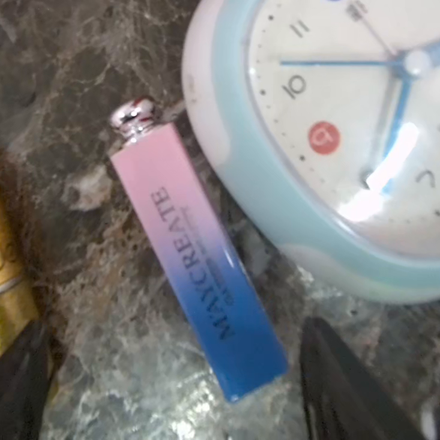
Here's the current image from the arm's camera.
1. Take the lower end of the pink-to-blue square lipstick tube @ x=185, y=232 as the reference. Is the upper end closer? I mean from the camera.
Yes
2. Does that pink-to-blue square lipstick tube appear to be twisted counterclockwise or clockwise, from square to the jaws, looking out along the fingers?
Counterclockwise
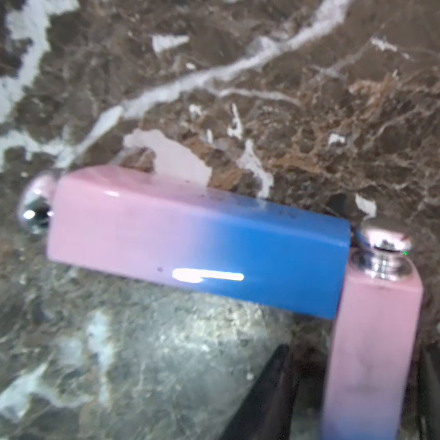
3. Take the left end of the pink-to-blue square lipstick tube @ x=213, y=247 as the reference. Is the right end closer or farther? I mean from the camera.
Closer
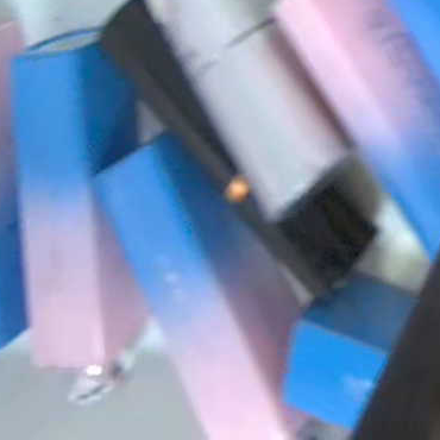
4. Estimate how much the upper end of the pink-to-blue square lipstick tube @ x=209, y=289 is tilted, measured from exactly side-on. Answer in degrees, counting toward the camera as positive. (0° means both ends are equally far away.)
7
